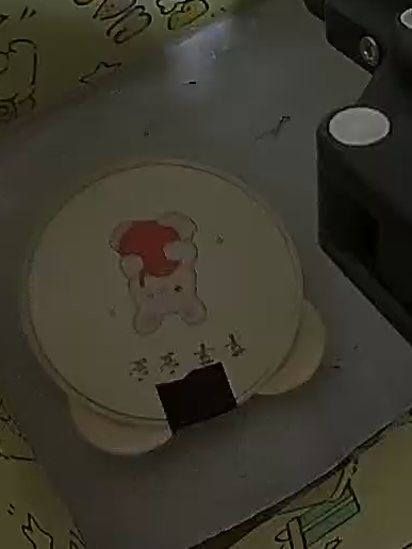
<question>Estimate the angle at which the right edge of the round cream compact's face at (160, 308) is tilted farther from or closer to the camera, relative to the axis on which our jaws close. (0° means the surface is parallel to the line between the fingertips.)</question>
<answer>2° closer to the camera.</answer>
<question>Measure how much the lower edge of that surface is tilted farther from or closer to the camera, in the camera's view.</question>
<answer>3° closer to the camera.</answer>
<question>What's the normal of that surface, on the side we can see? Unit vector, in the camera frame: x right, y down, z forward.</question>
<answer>[0.05, -0.10, -0.99]</answer>
